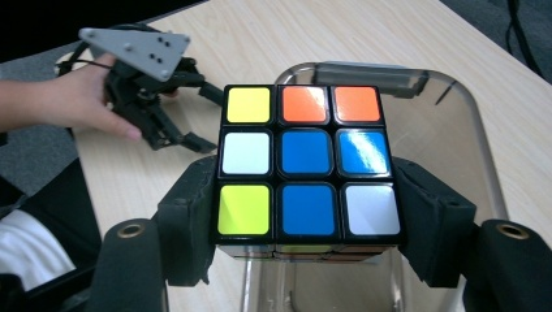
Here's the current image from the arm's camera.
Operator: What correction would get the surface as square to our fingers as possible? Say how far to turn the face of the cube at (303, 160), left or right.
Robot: 0°
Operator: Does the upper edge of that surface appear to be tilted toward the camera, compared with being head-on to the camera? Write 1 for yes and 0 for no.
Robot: 0
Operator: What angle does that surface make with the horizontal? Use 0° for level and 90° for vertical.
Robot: 3°
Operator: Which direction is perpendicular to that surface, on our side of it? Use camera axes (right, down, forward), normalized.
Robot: [0.01, -0.41, -0.91]
